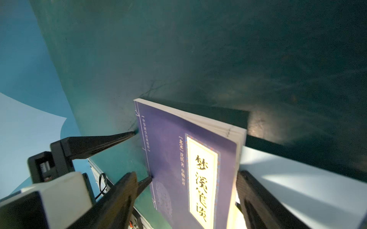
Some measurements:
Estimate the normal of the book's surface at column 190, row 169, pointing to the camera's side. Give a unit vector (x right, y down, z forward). x=-0.66, y=0.32, z=-0.68
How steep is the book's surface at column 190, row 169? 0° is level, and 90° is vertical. 4°.
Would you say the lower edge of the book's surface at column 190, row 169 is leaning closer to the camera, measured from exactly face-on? No.
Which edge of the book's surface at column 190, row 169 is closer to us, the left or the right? Right.
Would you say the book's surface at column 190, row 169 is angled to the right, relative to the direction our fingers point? No.
